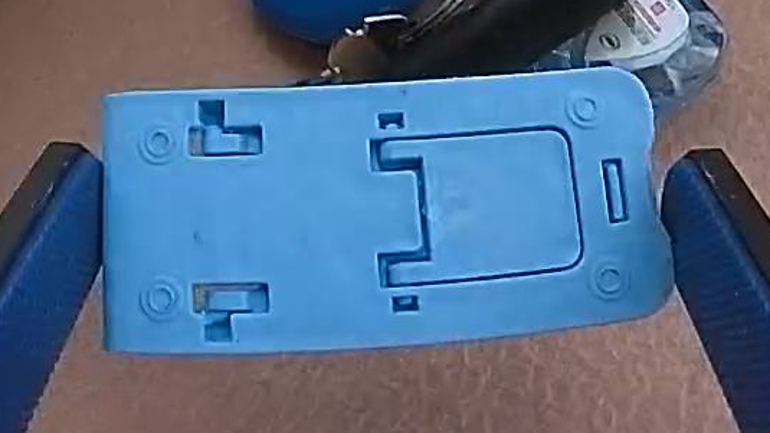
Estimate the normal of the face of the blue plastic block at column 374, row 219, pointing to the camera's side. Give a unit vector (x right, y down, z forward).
(0.08, -0.10, -0.99)
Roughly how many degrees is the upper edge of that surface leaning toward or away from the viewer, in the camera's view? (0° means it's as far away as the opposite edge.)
6 degrees away
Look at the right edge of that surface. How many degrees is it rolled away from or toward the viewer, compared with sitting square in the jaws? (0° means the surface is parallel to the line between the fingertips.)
4 degrees away
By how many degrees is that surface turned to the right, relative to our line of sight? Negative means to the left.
4
